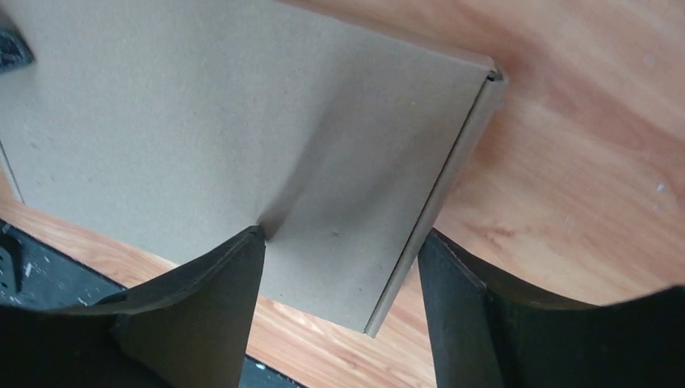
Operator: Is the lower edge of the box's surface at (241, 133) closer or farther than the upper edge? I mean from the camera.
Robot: Farther
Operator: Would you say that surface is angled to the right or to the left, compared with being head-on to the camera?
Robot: To the left
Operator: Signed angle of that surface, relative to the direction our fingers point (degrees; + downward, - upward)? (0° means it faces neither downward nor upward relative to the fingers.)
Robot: -20
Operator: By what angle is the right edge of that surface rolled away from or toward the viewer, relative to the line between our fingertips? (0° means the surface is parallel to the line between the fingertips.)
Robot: 12 degrees toward the viewer
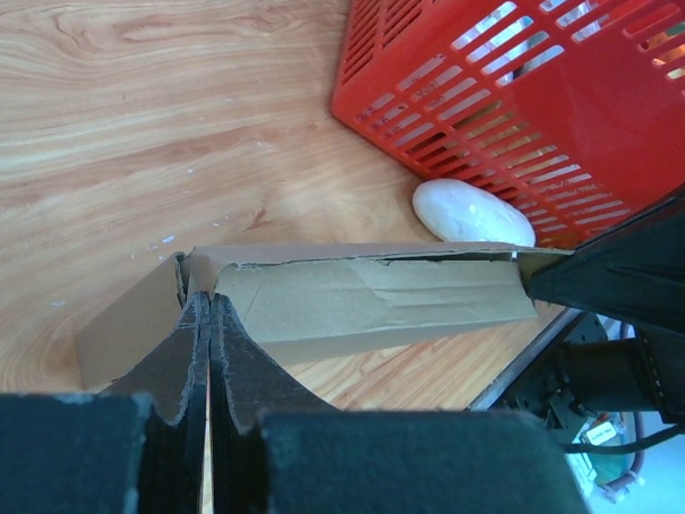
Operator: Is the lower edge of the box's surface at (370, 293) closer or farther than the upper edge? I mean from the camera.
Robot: Closer
